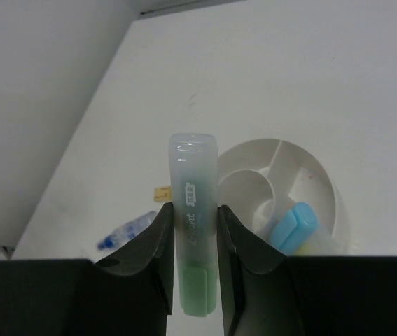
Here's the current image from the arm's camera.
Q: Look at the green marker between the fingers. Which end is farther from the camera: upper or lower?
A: lower
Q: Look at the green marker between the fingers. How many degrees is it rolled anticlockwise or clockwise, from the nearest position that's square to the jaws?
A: anticlockwise by 1 degree
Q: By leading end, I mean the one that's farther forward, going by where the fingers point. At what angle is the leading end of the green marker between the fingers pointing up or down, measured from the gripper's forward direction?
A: up by 59 degrees
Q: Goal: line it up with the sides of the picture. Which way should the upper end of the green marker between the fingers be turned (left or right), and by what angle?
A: turn it right by 1 degree
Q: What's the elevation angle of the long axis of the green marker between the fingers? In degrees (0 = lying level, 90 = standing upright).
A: 35 degrees
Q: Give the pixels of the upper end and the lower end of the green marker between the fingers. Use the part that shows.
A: (x=194, y=133) and (x=198, y=317)
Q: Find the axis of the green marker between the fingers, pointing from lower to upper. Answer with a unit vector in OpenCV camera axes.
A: x=-0.02, y=-0.96, z=-0.29
